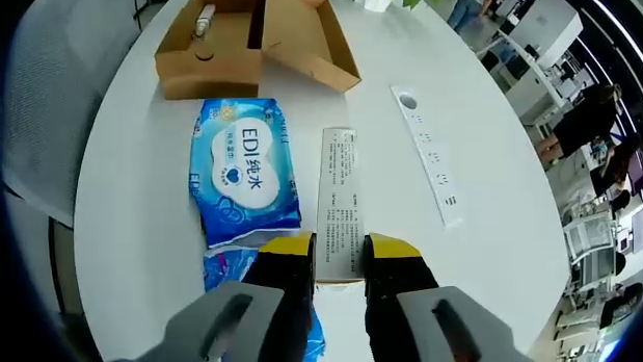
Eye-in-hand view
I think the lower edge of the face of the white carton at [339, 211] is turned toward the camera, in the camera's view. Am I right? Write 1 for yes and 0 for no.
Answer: 1
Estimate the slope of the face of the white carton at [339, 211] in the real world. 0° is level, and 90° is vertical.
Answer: 19 degrees
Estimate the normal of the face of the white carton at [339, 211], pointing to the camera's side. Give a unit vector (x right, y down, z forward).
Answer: x=-0.01, y=-0.55, z=-0.83
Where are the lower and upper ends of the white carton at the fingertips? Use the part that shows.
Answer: [341, 282] and [337, 128]
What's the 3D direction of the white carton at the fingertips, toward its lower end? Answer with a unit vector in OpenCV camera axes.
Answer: x=-0.03, y=0.83, z=-0.55
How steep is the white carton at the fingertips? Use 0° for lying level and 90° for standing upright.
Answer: 11 degrees
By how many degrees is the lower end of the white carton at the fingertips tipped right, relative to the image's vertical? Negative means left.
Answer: 1
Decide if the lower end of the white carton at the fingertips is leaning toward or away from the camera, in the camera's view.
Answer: toward the camera
